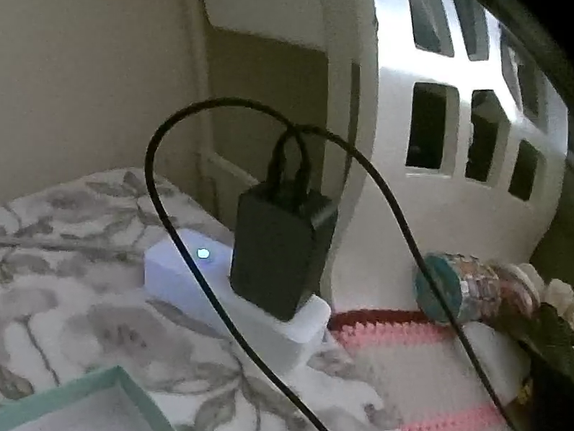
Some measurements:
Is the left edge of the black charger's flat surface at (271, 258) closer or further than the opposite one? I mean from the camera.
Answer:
further
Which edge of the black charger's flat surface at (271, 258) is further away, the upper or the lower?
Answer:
lower
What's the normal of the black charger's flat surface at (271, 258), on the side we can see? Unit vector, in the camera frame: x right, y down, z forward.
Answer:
(-0.38, 0.36, -0.85)
